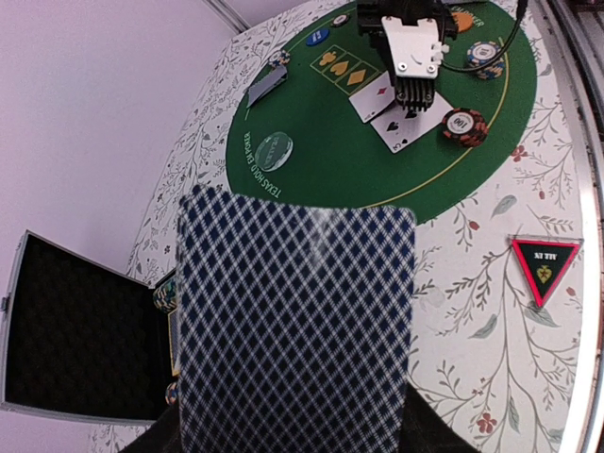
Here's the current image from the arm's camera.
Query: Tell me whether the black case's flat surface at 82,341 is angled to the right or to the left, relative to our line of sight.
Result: To the right.
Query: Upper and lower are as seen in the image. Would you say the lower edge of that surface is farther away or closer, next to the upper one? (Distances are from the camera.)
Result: Closer.
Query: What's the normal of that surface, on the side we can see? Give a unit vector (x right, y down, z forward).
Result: [0.84, -0.49, -0.23]
